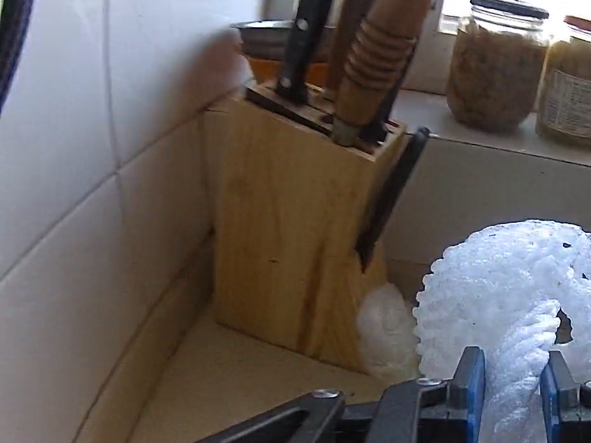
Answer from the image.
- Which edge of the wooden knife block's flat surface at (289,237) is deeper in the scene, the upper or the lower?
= Lower.
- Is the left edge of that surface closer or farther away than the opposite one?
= Farther away.
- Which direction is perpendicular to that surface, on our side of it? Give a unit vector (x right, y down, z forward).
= [-0.47, 0.48, -0.74]
